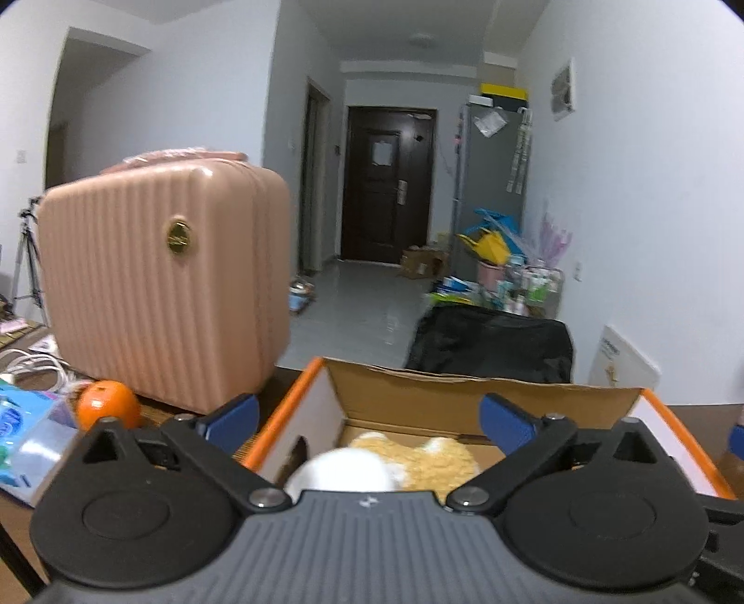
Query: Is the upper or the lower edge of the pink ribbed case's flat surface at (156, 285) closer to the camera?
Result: the upper edge
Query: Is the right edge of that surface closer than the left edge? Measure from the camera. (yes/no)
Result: yes
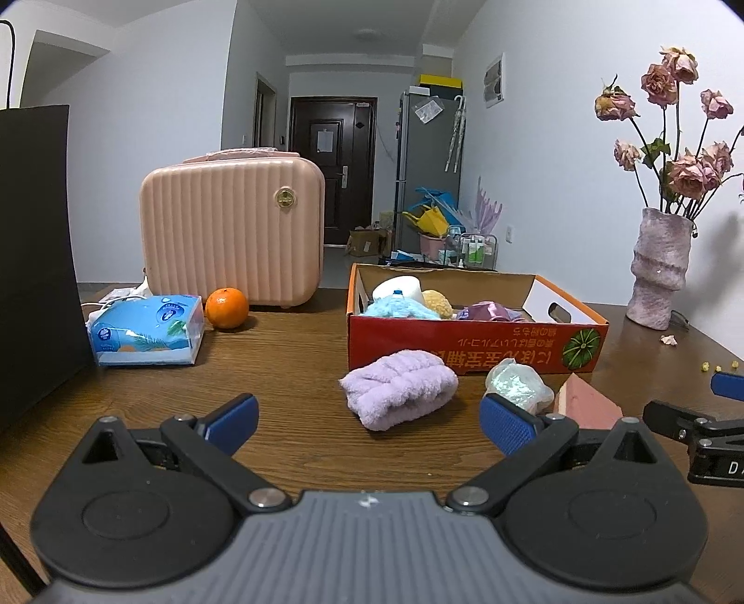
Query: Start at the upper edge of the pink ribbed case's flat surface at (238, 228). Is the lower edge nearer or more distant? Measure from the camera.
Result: more distant
